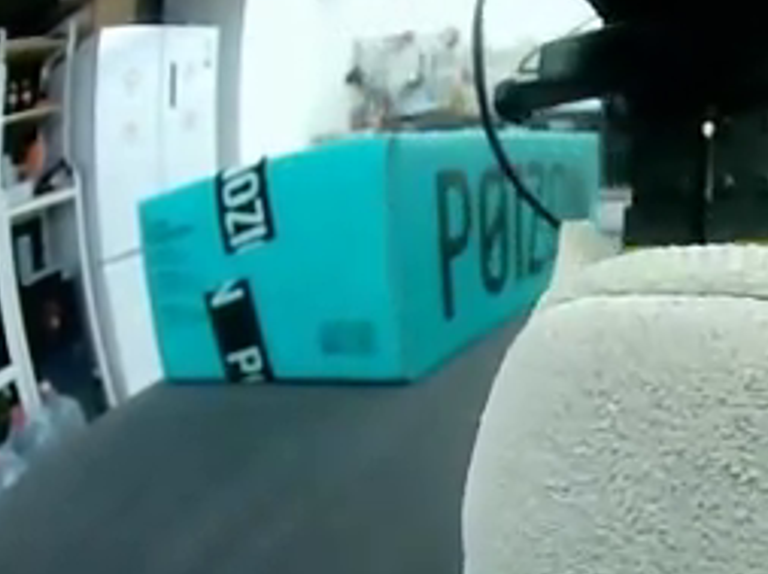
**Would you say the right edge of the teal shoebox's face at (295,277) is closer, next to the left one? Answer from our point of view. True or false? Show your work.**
Normal (right, down, forward): x=-0.55, y=0.23, z=-0.80
Result: true

